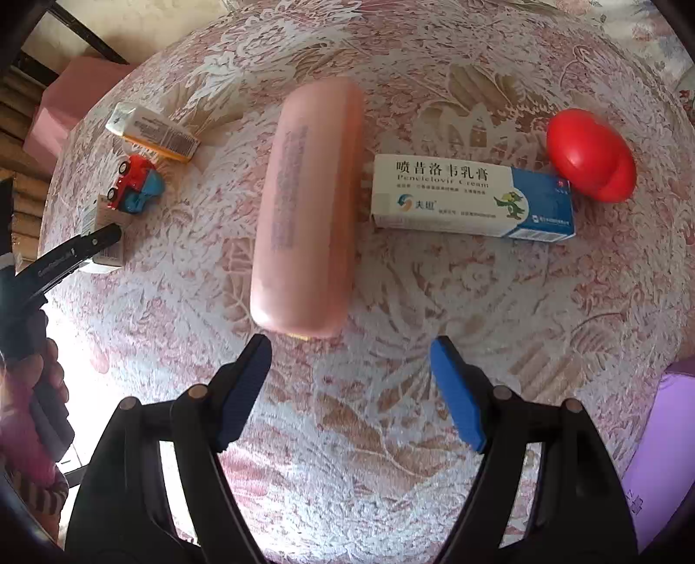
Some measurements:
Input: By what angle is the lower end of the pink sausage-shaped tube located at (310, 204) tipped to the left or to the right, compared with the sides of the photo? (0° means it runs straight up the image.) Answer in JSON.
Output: {"direction": "left", "degrees": 7}
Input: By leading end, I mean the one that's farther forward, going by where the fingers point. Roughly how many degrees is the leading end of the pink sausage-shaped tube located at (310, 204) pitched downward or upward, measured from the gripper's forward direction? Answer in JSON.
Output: {"direction": "up", "degrees": 73}
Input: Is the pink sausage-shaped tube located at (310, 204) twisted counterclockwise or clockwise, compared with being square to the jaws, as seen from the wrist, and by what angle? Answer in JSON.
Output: {"direction": "CW", "degrees": 5}
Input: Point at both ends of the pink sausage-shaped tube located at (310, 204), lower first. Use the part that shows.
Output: (299, 336) and (330, 75)
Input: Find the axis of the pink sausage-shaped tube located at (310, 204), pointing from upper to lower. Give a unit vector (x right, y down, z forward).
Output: x=-0.08, y=1.00, z=0.01
